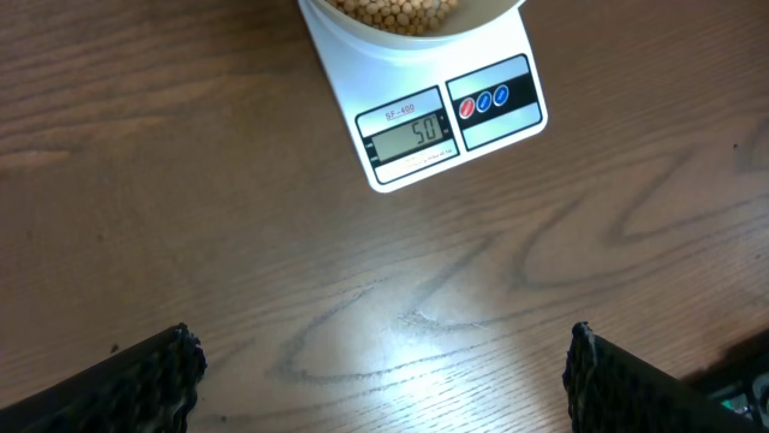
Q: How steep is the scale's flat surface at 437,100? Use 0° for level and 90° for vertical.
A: 5°
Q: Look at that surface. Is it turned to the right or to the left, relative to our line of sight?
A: right
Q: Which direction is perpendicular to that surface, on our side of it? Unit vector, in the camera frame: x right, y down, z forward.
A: (0.13, 0.16, -0.98)
